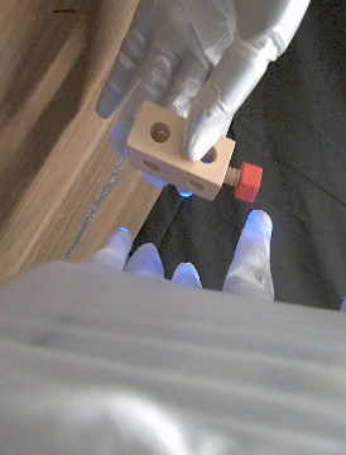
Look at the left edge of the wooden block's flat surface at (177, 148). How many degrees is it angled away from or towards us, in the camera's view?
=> towards by 5 deg
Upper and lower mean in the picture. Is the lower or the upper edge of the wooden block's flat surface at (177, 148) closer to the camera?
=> lower
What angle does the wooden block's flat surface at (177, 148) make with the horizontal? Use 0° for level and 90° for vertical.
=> 82 deg
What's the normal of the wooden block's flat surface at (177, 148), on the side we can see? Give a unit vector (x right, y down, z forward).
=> (0.05, -0.14, -0.99)
